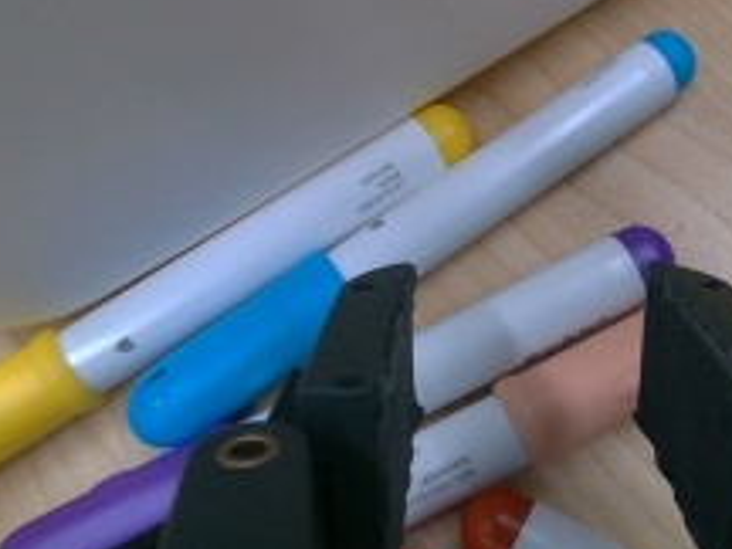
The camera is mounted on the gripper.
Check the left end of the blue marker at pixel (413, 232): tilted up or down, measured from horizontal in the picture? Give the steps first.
Ends: left (129, 423); right (690, 46)
Result: down

